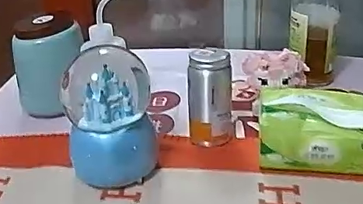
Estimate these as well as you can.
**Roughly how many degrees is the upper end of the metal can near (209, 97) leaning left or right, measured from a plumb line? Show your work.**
Ends: upper (207, 49); lower (212, 146)
Axis, lower to upper (right, down, forward): [-0.08, -0.92, -0.38]
Up: [-0.06, -0.88, -0.48]
Result: 1° left

